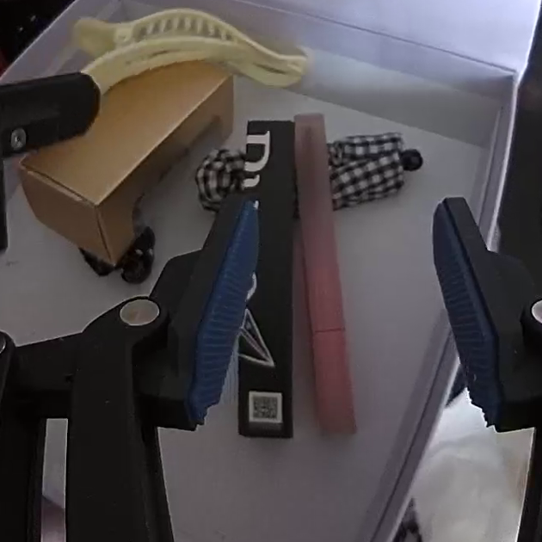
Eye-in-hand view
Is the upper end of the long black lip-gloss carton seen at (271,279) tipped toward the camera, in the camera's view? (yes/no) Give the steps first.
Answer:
Ends: upper (279,121); lower (268,436)
Axis, lower to upper (right, down, forward): (0.05, -0.99, 0.16)
Result: No.
